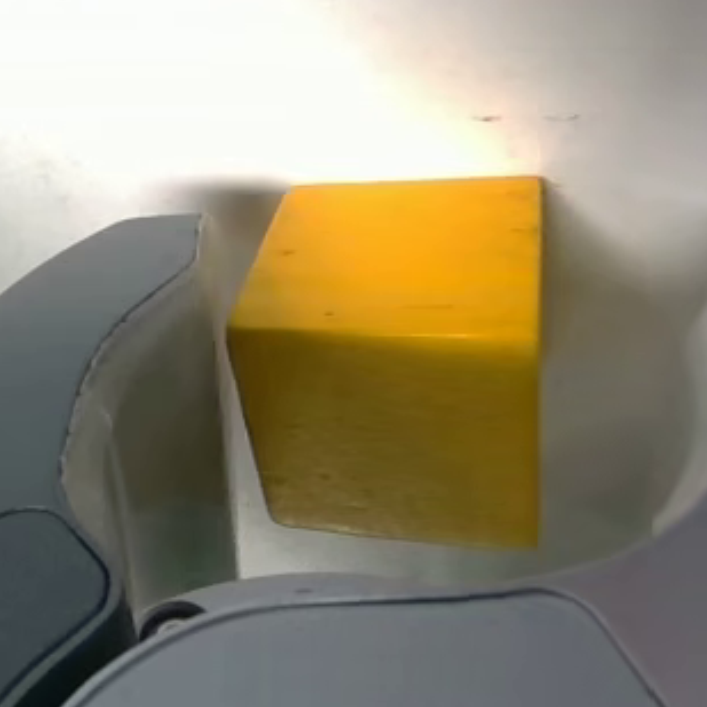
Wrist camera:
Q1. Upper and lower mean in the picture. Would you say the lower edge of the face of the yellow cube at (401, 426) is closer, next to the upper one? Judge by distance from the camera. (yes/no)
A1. No

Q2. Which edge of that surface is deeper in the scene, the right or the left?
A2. The left edge

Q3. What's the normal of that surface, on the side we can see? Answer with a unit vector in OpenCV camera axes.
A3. [-0.20, 0.56, -0.80]

